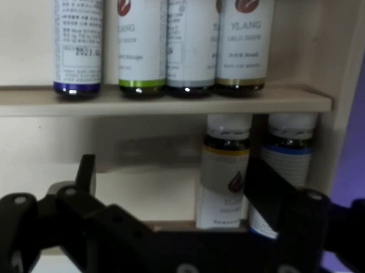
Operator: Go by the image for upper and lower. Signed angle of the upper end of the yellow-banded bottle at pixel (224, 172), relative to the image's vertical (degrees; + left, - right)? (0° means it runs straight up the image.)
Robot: -8
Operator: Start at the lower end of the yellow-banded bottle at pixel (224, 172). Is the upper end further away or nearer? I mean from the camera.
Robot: nearer
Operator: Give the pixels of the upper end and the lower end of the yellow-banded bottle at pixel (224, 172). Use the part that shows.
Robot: (232, 112) and (215, 232)
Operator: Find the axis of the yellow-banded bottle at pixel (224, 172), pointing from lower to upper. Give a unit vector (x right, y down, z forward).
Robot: [0.10, -0.97, -0.23]
